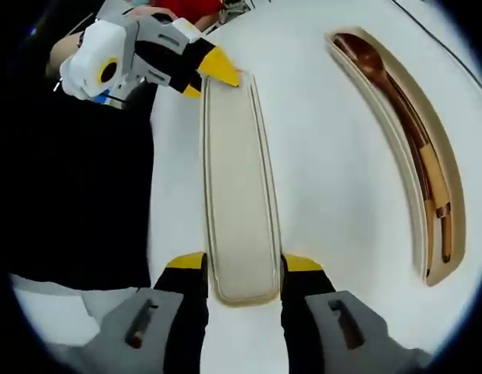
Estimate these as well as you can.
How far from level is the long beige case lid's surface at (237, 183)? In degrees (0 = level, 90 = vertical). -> 33 deg
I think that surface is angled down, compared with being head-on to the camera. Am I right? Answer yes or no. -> no
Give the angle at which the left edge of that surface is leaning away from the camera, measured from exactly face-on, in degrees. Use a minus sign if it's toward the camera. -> 1
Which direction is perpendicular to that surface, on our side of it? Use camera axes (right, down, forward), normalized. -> [0.01, -0.21, -0.98]
